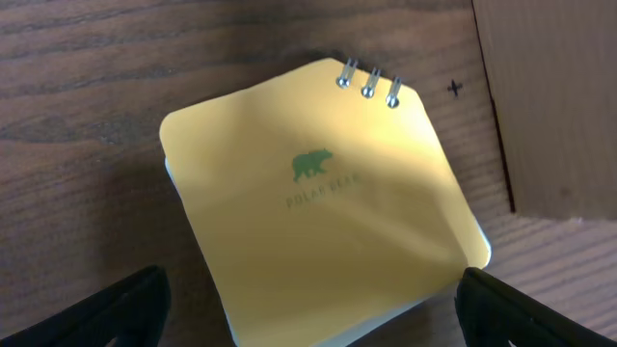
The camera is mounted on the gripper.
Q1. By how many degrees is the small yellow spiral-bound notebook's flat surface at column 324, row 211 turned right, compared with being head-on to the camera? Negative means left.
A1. 4

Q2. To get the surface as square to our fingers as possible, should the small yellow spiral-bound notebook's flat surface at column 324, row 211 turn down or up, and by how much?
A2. Turn it down by 35 deg.

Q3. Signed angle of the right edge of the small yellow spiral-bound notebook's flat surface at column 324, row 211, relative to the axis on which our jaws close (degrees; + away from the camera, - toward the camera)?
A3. 1

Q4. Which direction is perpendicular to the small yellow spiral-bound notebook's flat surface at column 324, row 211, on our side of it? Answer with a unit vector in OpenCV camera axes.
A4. (0.02, -0.15, -0.99)

